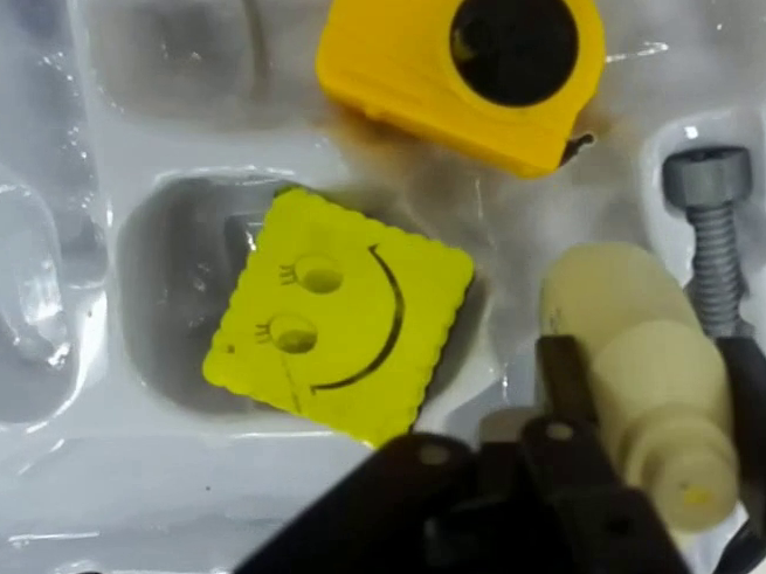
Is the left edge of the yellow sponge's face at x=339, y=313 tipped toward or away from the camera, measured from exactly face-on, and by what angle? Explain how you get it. Normal (right, down, forward): (-0.07, -0.04, -1.00)
Result: 7 degrees away from the camera
